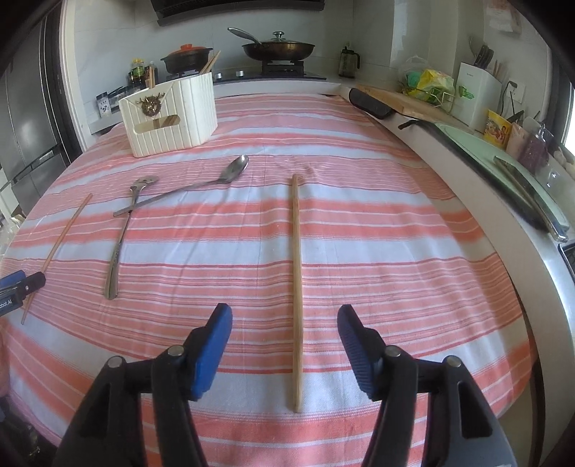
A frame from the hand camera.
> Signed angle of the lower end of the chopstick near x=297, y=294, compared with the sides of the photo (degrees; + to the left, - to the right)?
-1
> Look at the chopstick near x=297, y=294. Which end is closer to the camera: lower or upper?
lower
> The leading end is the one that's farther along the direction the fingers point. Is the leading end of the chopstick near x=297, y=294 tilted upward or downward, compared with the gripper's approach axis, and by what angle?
34 deg up
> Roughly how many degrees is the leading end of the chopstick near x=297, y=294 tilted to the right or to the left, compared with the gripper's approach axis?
2 deg right
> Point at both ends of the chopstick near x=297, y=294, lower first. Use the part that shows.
x=297, y=412 and x=294, y=174
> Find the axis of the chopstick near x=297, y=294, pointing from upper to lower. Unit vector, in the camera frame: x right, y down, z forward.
(-0.01, 0.71, -0.70)
